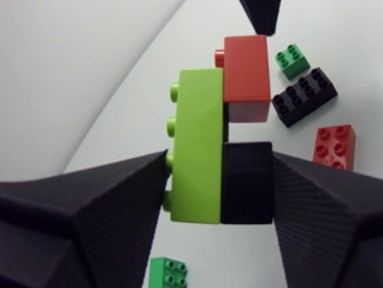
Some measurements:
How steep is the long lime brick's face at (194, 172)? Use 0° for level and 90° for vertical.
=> 42°
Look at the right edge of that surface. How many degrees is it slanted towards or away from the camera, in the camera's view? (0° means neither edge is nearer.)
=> 5° towards
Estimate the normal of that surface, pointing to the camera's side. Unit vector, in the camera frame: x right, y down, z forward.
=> x=-0.10, y=-0.22, z=-0.97
